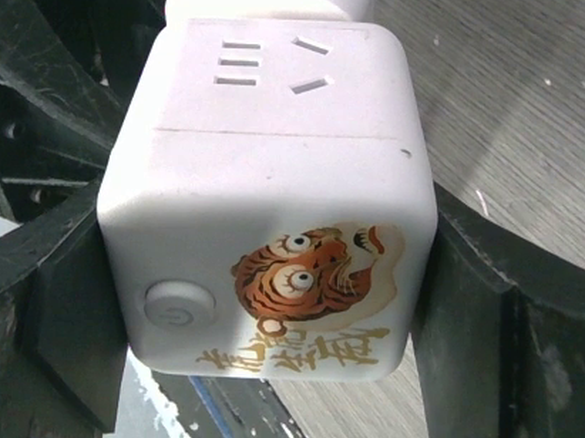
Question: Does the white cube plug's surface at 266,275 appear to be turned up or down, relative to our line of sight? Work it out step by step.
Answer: Normal (right, down, forward): x=0.00, y=0.67, z=-0.74
Result: down

